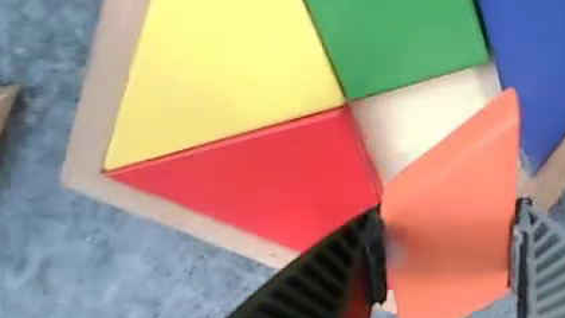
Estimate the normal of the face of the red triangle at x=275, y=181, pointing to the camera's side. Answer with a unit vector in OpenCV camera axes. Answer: (-0.21, 0.57, -0.79)
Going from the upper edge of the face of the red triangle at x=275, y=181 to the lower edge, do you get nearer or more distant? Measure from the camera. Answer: more distant
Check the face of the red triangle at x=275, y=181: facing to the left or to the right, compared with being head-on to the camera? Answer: left
